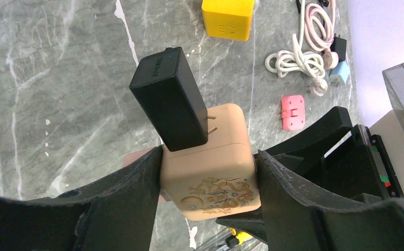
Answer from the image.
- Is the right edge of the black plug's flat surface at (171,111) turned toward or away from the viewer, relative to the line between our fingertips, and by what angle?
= Away by 6°
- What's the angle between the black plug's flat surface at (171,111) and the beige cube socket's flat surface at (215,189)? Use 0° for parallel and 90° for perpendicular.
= 3°
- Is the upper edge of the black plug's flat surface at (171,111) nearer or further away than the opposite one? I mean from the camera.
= Nearer
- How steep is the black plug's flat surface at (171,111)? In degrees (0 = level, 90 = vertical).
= 44°
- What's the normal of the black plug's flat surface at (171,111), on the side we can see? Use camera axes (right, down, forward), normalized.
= [0.02, 0.55, -0.83]
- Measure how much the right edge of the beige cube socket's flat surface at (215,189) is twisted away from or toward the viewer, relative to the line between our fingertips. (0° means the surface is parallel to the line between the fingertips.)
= Away by 4°
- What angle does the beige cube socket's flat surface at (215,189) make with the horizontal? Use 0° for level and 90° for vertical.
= 47°
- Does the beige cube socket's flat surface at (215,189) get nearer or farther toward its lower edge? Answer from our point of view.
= Farther
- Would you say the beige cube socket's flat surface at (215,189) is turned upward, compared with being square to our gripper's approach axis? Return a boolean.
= True
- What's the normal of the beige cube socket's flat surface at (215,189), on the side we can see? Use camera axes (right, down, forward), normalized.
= [-0.01, 0.59, -0.81]
